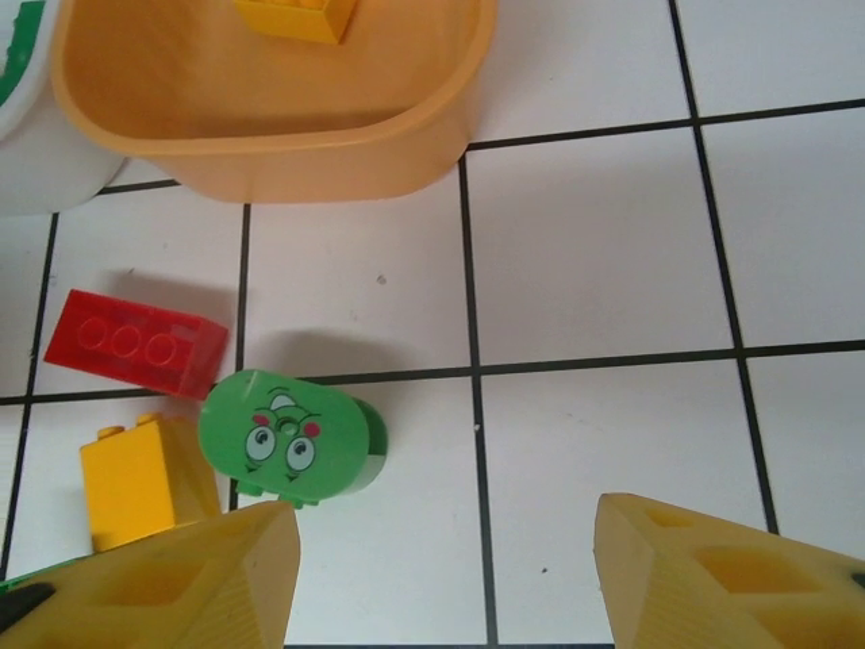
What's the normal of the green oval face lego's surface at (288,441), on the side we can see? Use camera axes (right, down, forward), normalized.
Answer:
x=-0.13, y=-0.24, z=-0.96
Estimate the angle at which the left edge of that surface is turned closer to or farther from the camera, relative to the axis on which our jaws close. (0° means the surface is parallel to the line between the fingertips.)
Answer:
farther by 7 degrees
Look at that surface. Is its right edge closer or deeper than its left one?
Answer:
closer
